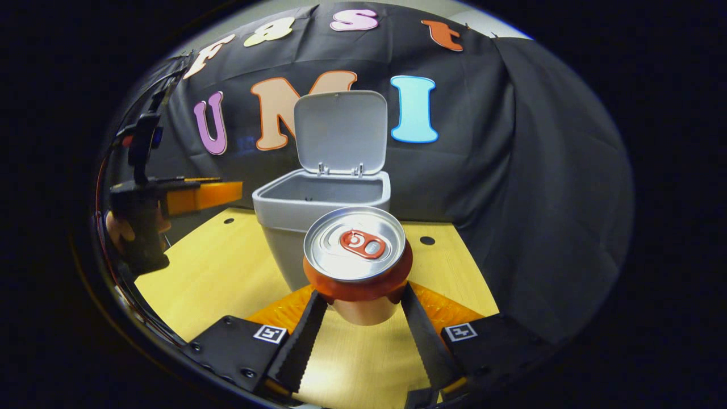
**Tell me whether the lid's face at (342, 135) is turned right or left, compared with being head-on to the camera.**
Left

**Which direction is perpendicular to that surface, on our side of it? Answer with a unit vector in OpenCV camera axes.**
x=-0.13, y=0.51, z=-0.85

